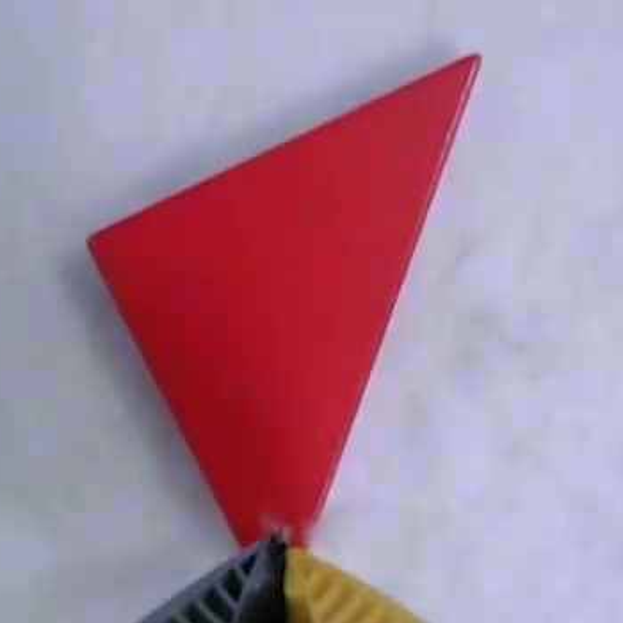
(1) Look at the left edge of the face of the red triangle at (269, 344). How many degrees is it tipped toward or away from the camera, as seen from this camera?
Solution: 5° away
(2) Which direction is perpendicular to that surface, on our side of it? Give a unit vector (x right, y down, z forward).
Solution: (-0.04, -0.03, -1.00)
